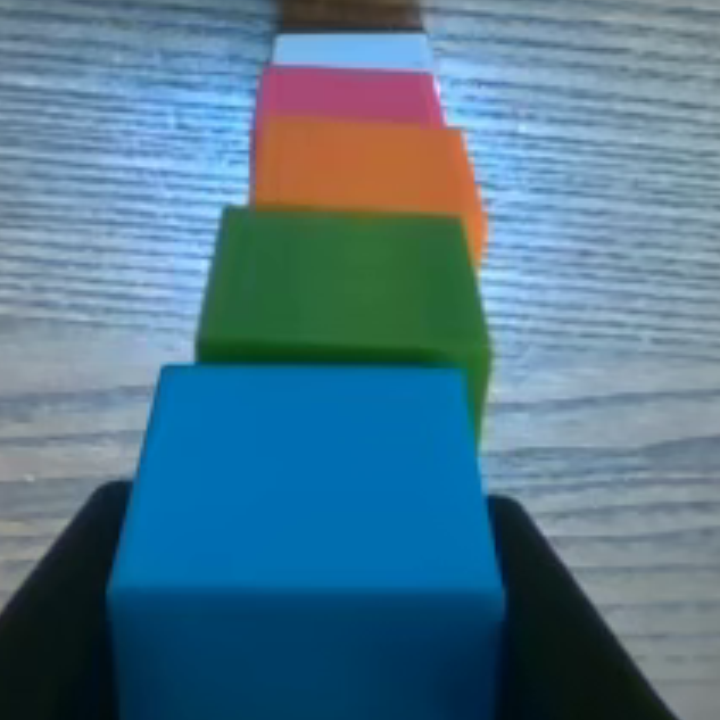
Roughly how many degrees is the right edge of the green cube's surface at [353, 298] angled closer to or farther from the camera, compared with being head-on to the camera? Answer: 3° farther from the camera.
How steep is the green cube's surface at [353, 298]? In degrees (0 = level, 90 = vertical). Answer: 82°.
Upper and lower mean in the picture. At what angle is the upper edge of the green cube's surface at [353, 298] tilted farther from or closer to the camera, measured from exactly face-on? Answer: 53° farther from the camera.
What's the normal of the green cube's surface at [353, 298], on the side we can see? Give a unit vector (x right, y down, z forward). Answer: (0.03, -0.77, -0.64)
